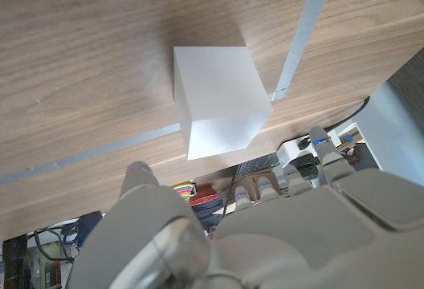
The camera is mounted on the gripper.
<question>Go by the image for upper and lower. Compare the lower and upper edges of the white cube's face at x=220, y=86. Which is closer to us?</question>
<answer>lower</answer>
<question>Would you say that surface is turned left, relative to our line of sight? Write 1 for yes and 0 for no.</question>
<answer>0</answer>
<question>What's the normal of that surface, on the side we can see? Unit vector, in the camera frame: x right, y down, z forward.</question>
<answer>[0.16, -0.46, -0.87]</answer>
